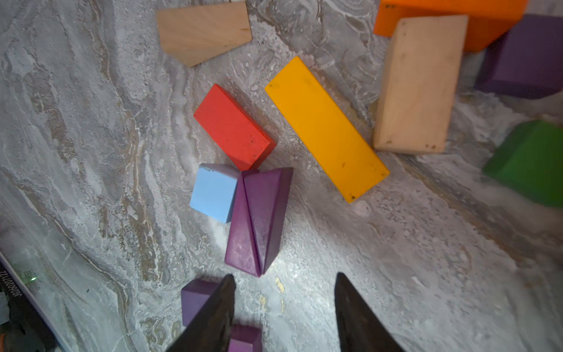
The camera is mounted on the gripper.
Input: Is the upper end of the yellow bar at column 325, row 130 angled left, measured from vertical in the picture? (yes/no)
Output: yes
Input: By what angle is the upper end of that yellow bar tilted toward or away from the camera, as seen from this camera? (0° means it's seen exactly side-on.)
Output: 11 deg away
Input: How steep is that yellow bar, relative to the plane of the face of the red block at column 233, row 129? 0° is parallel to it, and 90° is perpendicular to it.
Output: 0 deg
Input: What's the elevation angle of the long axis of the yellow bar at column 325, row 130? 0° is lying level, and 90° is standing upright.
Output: 0 deg
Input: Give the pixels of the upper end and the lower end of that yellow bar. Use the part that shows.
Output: column 282, row 69 and column 367, row 191
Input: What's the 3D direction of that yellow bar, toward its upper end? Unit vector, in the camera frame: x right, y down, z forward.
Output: x=-0.56, y=-0.82, z=0.12
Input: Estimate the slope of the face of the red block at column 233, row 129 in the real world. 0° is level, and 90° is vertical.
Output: 1 deg
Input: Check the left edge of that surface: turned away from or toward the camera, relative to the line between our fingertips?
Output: away
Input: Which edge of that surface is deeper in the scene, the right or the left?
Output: left
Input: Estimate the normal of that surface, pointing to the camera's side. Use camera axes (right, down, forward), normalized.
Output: x=-0.30, y=0.06, z=-0.95
